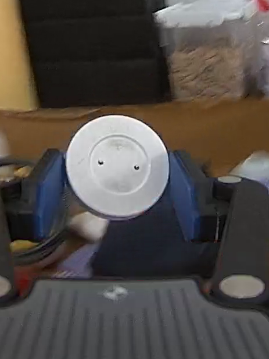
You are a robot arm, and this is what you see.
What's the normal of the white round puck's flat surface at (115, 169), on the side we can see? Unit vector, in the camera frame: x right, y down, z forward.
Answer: (0.07, -0.21, -0.97)
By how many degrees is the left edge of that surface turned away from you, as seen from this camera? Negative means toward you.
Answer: -2
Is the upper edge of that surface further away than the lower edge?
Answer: yes
